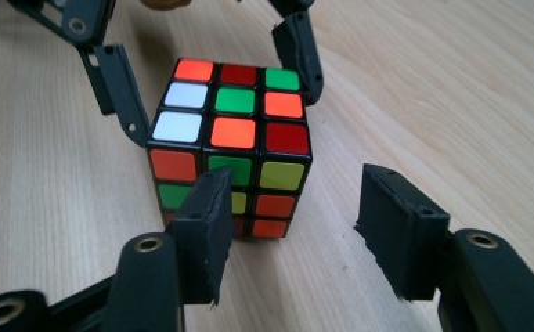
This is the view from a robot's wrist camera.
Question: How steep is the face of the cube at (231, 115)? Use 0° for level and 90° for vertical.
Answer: 2°

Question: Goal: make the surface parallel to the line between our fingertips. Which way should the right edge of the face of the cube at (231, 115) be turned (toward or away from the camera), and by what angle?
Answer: turn it toward the camera by 6°

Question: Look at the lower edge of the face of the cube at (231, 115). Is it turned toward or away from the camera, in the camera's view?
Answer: toward

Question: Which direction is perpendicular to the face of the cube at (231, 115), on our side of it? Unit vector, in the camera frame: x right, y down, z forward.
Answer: (0.10, -0.60, -0.79)

